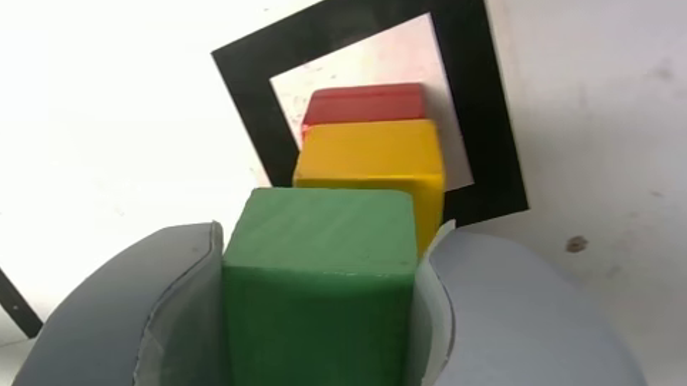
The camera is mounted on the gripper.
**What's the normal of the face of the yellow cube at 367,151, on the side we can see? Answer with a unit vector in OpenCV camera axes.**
(-0.05, -0.87, -0.49)

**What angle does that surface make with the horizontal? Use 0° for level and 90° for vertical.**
87 degrees

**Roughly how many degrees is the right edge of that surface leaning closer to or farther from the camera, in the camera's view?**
5 degrees closer

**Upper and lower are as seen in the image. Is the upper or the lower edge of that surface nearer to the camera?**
lower

